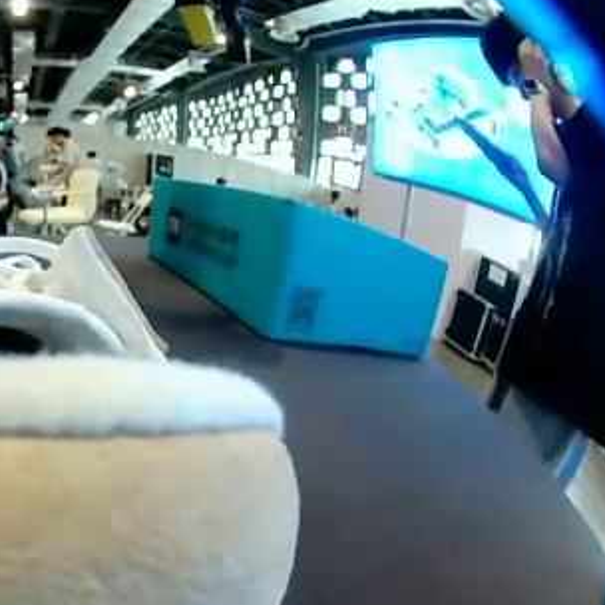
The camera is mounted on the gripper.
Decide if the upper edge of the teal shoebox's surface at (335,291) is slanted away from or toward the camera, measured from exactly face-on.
toward
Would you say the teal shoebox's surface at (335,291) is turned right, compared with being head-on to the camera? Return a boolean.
true
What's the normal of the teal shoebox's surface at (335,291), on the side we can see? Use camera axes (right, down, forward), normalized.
[0.60, 0.34, -0.73]
